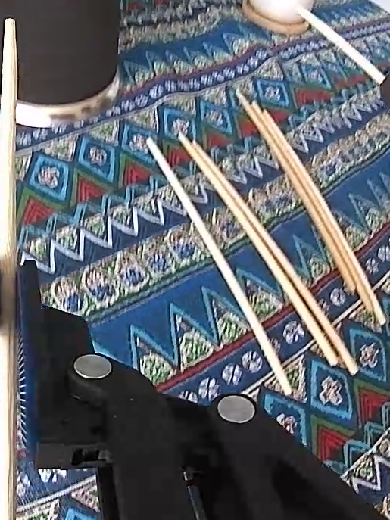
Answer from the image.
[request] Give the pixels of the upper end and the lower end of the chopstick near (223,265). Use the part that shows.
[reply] (146,139) and (289,395)
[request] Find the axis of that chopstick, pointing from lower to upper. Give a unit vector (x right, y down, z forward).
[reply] x=-0.45, y=-0.80, z=0.40
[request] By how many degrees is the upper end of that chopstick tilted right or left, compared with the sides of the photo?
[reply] left by 29°
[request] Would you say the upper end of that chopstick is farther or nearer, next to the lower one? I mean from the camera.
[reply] farther
